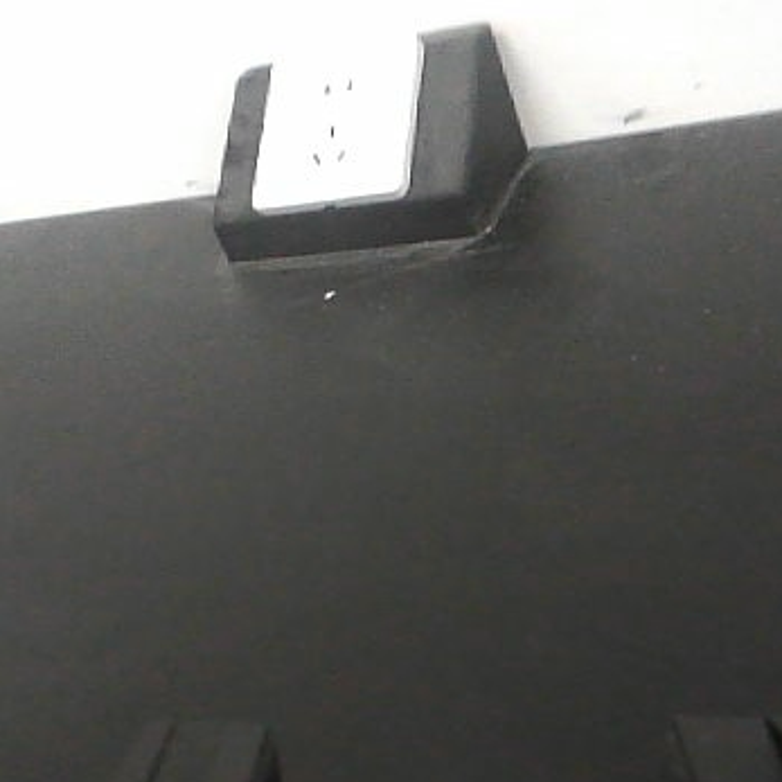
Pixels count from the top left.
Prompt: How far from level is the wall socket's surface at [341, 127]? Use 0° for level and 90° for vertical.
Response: 32°.

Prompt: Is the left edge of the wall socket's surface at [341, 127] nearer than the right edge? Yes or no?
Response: No.

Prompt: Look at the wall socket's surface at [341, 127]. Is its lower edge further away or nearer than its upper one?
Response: Nearer.

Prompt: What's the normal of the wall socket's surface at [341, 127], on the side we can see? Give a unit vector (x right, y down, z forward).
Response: x=-0.42, y=-0.36, z=-0.83

